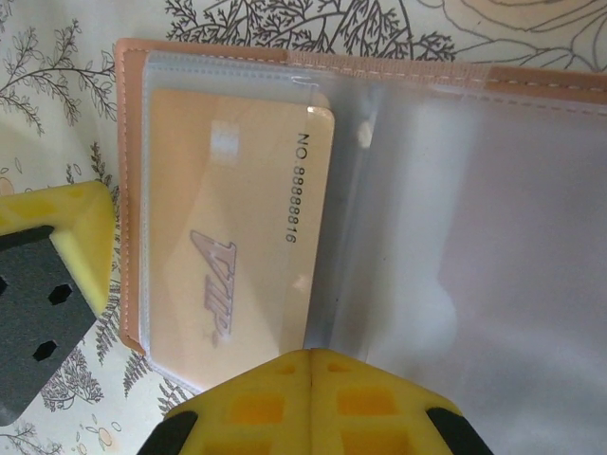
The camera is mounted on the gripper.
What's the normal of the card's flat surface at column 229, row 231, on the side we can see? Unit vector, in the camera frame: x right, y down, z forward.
x=-0.49, y=0.20, z=-0.85

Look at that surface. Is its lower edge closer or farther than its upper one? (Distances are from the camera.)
Farther.

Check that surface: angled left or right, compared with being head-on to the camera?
Left.

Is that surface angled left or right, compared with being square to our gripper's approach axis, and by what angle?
Left by 30 deg.

